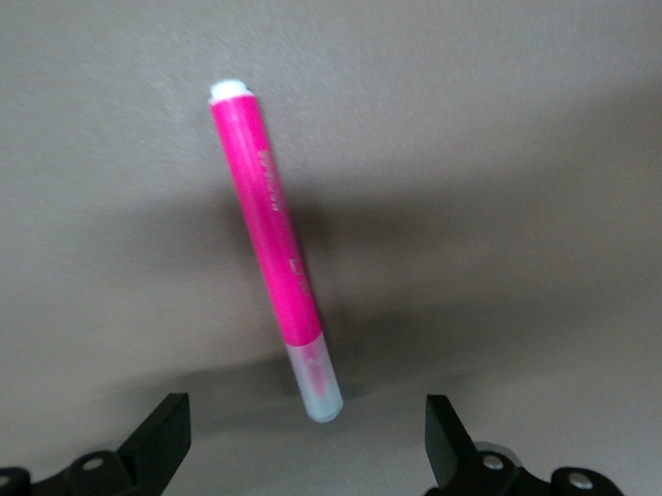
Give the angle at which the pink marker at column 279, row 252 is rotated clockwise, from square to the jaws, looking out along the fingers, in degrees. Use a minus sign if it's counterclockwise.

-14

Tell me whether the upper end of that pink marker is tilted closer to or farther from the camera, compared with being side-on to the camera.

Closer to the camera.

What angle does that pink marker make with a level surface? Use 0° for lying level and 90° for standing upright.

0°.

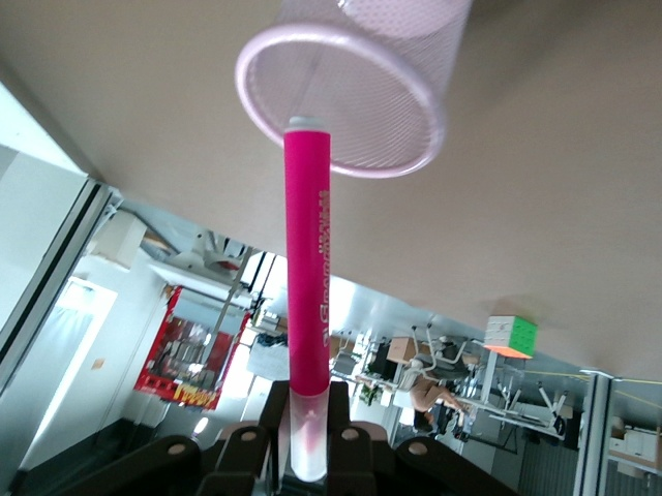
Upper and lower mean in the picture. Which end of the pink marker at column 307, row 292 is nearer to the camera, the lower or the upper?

The upper end.

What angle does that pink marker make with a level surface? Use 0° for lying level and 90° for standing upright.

57°.

